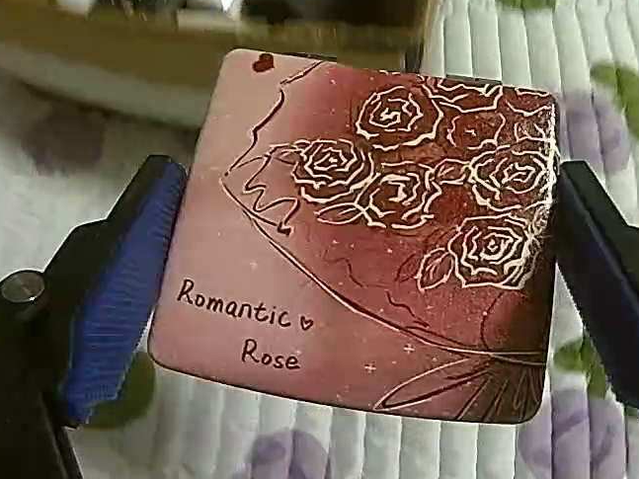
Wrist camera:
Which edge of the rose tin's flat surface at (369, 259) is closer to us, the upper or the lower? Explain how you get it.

Normal (right, down, forward): (-0.09, -0.22, -0.97)
Result: The lower edge

